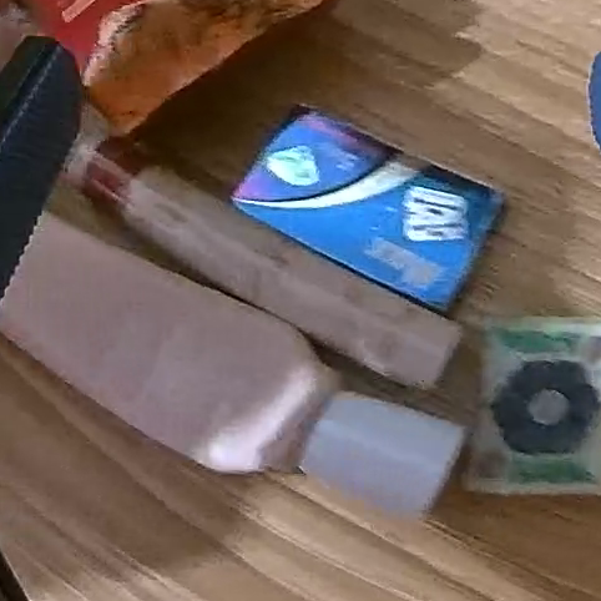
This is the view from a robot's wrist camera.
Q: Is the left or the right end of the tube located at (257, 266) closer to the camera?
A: right
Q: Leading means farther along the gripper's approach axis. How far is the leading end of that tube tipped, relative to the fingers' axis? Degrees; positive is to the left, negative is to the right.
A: 62
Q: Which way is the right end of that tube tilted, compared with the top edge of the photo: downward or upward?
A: down
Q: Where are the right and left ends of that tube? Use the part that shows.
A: (449, 365) and (75, 149)
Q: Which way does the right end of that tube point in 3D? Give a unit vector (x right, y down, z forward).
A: (0.85, 0.50, -0.16)
